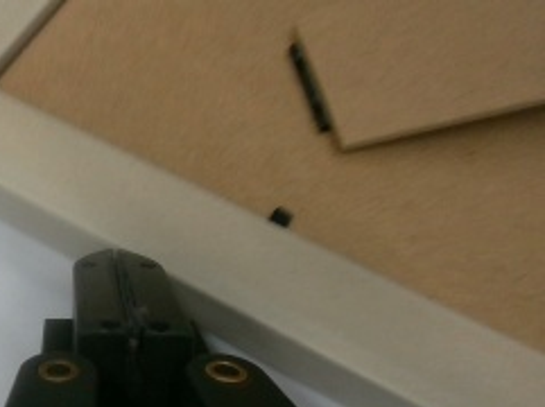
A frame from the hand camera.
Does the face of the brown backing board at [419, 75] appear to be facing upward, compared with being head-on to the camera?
yes

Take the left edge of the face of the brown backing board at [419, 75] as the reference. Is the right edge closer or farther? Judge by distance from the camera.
farther

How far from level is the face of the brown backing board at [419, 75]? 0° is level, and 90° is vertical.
13°

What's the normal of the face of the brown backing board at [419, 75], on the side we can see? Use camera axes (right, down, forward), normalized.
(0.16, -0.43, -0.89)

